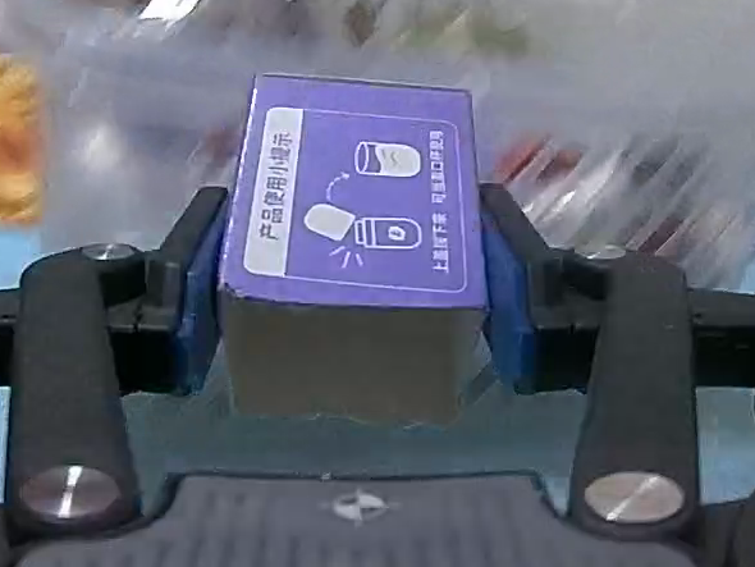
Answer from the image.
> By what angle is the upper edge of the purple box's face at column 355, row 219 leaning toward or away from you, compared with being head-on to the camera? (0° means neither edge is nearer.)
Away by 47 degrees.
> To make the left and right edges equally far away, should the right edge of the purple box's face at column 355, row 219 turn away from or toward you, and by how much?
Turn it toward me by 2 degrees.
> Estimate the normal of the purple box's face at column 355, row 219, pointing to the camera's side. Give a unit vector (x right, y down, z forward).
[0.03, -0.68, -0.73]
